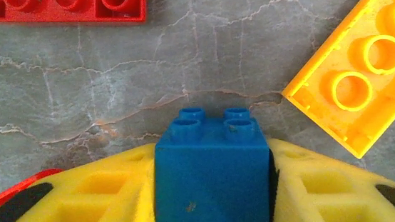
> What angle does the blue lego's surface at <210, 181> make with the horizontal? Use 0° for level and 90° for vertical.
3°
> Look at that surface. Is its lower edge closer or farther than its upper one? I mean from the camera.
farther
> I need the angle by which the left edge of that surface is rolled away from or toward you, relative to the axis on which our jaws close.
2° away
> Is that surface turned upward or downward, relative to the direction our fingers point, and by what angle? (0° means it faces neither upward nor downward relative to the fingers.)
28° up
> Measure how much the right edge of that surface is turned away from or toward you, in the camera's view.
4° toward
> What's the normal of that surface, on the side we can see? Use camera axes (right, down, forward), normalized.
(-0.10, 0.17, -0.98)
